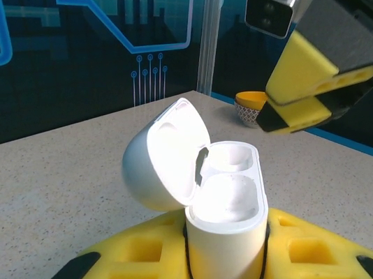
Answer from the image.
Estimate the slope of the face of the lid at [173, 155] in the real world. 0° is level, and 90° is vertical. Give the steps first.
Normal (right, down, forward): (0.85, -0.43, -0.31)
Up: (0.06, -0.88, -0.48)
Result: 55°.
